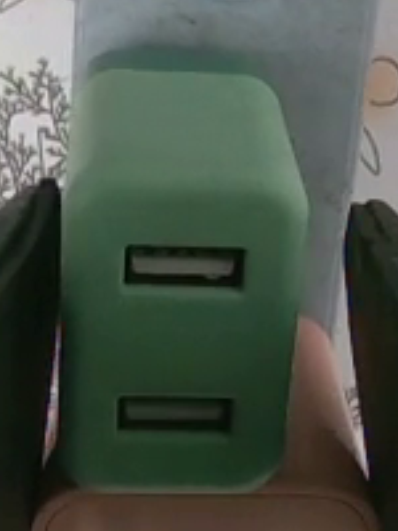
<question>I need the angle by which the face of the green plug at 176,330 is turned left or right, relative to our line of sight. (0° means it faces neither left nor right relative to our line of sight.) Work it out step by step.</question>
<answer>Normal (right, down, forward): [0.07, 0.40, -0.91]
Result: right by 3 deg</answer>
